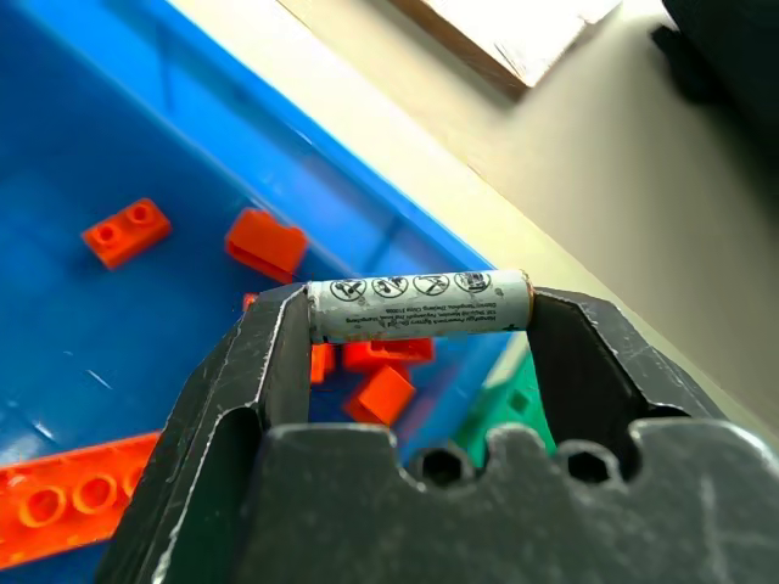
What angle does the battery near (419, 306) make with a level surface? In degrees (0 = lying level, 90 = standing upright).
19 deg
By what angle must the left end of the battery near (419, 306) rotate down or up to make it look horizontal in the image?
turn it up by 4 deg
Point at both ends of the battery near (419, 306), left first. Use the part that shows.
(308, 314) and (534, 298)
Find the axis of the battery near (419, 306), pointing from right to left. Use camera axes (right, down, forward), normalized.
[-1.00, 0.07, 0.01]
